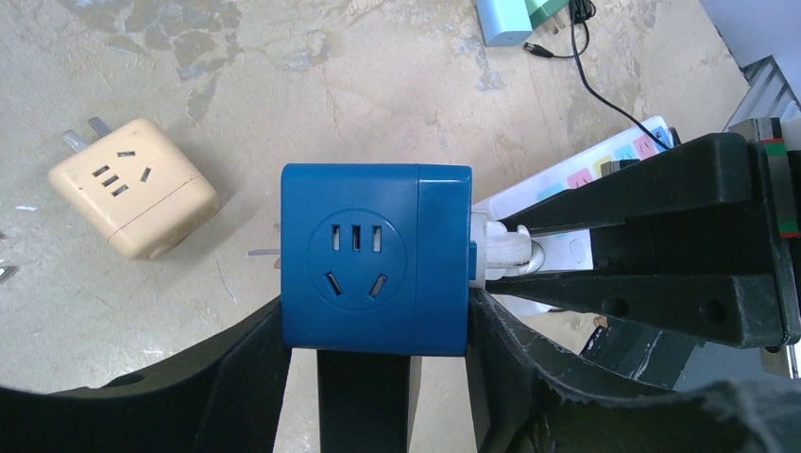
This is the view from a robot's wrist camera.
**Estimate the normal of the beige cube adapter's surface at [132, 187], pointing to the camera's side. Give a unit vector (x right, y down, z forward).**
(0.38, -0.10, -0.92)

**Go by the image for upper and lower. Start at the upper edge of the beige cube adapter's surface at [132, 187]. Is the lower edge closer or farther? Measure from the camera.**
Closer

